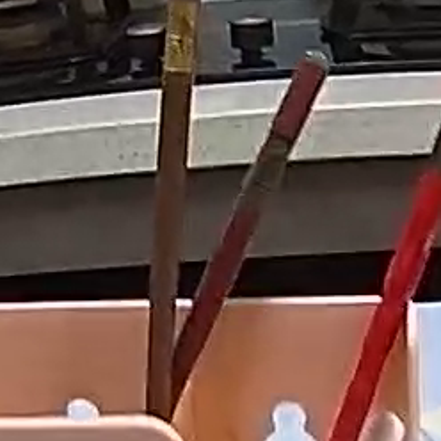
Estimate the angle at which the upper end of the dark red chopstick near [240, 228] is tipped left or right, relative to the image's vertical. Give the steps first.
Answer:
Ends: upper [318, 53]; lower [165, 404]
Result: 24° right
